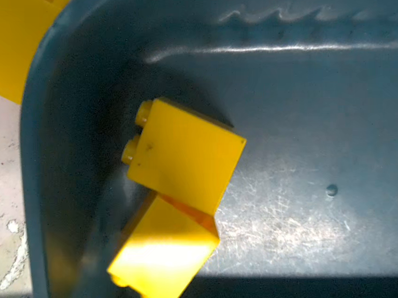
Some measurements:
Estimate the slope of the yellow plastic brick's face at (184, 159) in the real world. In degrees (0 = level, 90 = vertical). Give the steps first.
Normal (right, down, forward): (0.02, 0.22, -0.98)
Up: (0.04, 0.21, -0.98)
Result: 1°.

